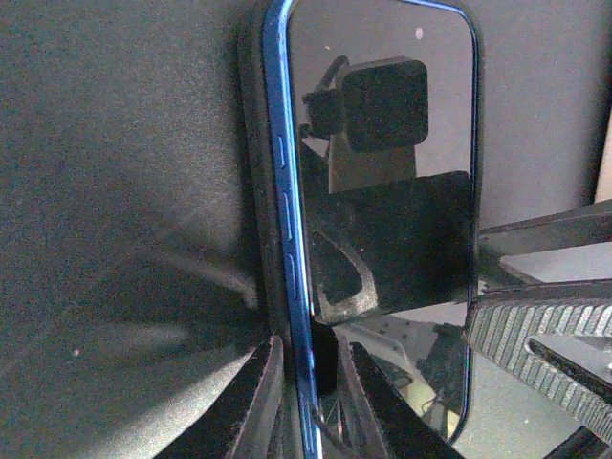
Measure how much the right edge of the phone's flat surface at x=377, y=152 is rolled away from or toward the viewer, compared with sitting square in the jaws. 31° away from the viewer
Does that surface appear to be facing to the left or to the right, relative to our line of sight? to the right
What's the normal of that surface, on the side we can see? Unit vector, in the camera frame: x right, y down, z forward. x=0.51, y=0.14, z=-0.85
